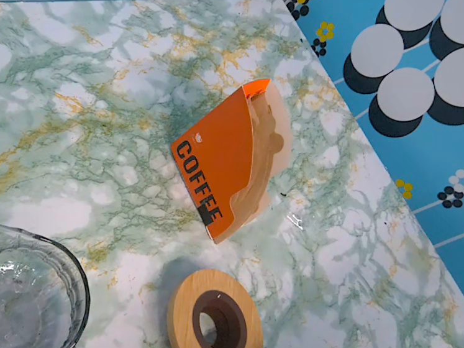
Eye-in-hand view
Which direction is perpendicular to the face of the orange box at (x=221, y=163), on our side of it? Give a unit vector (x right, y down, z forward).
[-0.60, 0.17, -0.79]
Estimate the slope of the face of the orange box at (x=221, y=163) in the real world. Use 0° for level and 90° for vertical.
85 degrees
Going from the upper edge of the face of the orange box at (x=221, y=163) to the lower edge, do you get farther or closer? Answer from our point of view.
farther
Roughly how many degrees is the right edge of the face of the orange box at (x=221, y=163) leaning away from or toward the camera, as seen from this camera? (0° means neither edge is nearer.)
toward by 38 degrees
